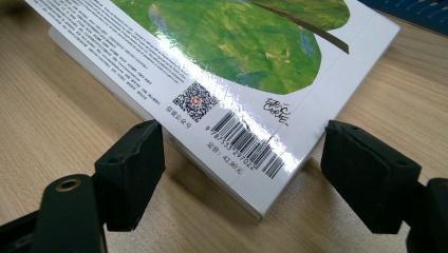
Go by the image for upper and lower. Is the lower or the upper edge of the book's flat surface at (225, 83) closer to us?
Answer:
Lower
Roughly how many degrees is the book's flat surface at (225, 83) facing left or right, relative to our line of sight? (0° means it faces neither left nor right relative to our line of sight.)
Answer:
Right by 3°
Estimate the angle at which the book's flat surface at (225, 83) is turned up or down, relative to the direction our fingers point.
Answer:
Up by 39°
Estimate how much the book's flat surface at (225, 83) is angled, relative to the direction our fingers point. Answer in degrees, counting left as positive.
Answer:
-3
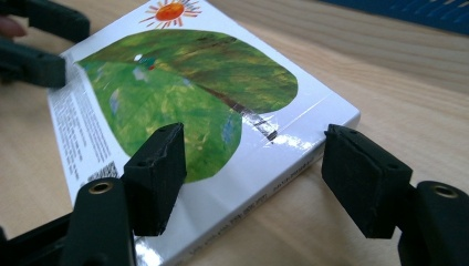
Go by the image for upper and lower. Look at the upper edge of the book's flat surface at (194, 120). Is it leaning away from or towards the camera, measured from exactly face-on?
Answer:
Away
